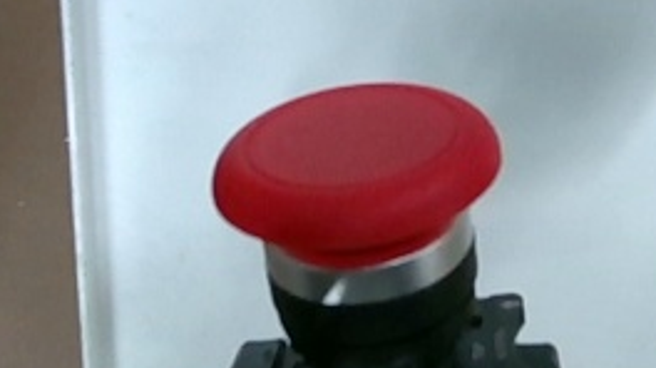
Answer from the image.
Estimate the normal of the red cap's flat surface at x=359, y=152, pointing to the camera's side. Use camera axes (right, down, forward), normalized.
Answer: (-0.11, -0.84, -0.54)
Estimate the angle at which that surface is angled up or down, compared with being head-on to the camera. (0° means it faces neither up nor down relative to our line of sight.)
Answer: up by 59°
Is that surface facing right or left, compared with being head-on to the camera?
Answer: left
